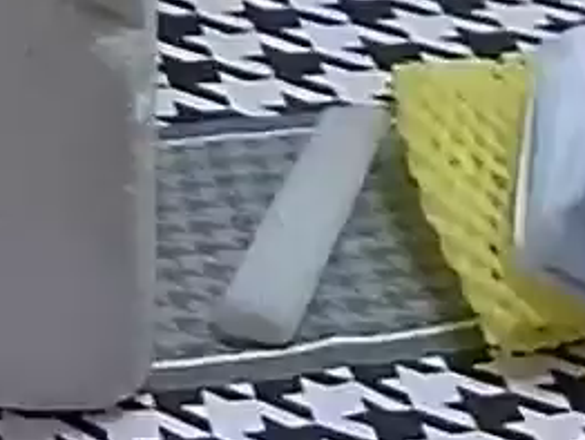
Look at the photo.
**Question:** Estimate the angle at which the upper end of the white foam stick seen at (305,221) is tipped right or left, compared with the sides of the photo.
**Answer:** right by 27°

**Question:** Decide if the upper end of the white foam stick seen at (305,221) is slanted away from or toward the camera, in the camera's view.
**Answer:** away from the camera

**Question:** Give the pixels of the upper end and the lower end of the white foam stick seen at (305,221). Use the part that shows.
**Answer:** (368,97) and (241,344)

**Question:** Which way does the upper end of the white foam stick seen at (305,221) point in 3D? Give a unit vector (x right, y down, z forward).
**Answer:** [0.29, -0.57, 0.77]

